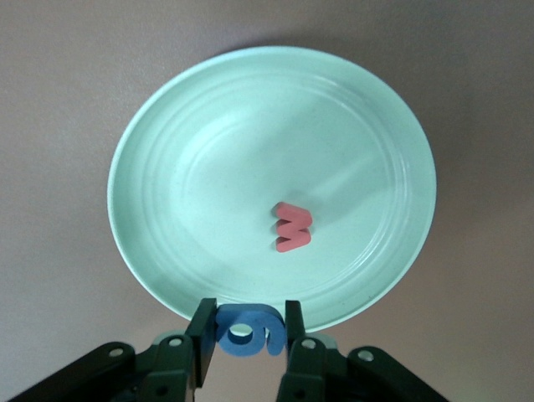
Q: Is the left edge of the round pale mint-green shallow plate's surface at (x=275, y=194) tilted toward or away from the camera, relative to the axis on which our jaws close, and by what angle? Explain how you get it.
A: Normal (right, down, forward): (0.02, 0.45, -0.89)
Line between the fingertips: (1.00, -0.02, -0.01)
Result: Toward by 2°
